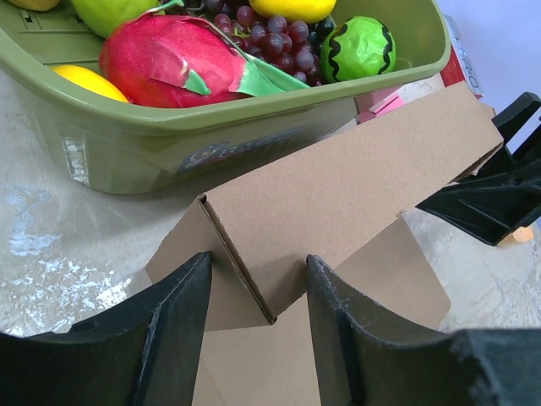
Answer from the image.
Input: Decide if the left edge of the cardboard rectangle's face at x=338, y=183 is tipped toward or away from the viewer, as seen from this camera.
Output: toward the viewer
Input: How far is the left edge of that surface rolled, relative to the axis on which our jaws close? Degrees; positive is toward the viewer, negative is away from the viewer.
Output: 25
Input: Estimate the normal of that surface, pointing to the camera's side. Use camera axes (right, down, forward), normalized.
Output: x=0.43, y=-0.34, z=-0.84
